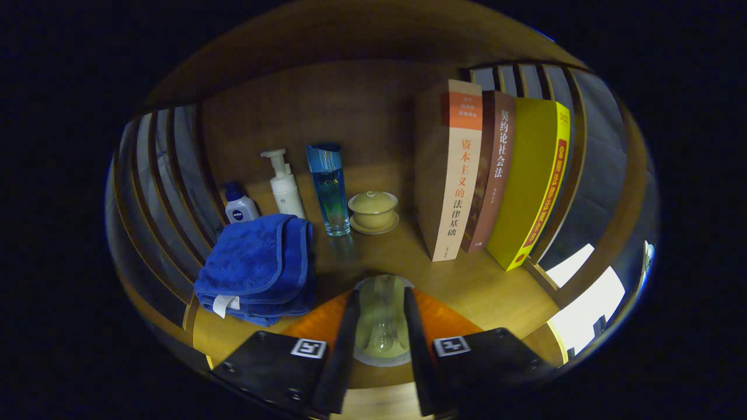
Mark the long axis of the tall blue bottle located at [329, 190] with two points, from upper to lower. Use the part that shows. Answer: [320, 143] and [340, 236]
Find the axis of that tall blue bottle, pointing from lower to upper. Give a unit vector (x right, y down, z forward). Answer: x=-0.06, y=-0.83, z=-0.55
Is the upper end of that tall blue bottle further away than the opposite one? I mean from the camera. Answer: nope
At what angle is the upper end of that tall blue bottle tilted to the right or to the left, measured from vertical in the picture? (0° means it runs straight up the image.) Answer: 12 degrees to the left
